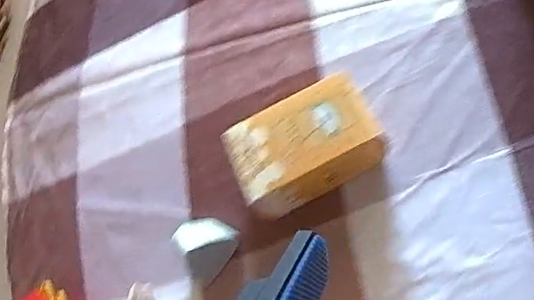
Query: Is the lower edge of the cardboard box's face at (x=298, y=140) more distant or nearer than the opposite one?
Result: nearer
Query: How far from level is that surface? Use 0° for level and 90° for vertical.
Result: 1°
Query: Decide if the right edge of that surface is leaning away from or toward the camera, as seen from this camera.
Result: toward the camera
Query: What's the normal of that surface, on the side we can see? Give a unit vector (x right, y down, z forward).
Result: [-0.31, -0.28, -0.91]
